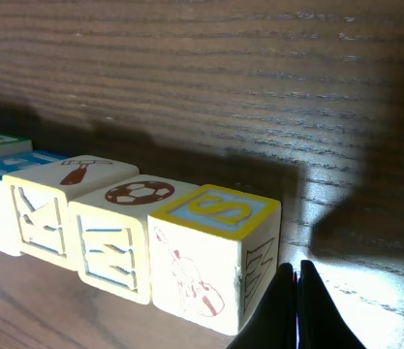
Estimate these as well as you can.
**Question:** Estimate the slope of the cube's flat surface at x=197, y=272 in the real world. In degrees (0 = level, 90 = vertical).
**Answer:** 1°

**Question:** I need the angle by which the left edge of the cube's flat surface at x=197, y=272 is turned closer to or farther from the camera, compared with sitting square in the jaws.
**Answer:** 19° farther from the camera

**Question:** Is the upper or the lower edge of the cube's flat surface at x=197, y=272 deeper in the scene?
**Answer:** the lower edge

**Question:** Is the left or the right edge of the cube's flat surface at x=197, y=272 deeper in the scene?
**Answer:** the left edge

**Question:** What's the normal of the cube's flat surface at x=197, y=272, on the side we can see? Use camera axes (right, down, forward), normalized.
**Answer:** [-0.57, 0.26, -0.78]

